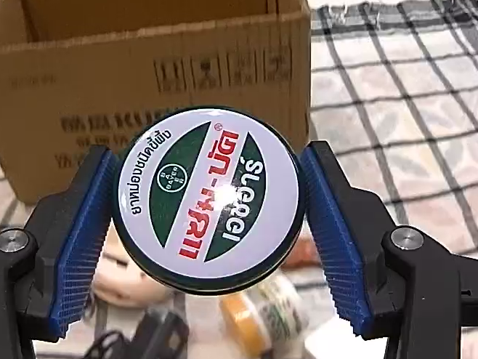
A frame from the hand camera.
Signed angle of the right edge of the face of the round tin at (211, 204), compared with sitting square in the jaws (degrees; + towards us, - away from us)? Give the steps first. Normal (right, down, forward): x=0.03, y=-0.30, z=-0.95
Line between the fingertips: x=1.00, y=-0.01, z=0.07
Result: 2
